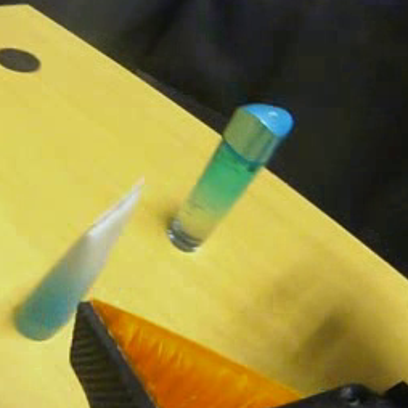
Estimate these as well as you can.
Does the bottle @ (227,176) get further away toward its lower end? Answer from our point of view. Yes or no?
yes

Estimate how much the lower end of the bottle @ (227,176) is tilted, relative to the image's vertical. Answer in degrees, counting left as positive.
35

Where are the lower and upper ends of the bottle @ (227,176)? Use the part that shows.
(175,245) and (274,104)

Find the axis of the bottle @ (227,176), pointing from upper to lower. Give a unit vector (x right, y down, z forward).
[-0.48, 0.72, 0.51]

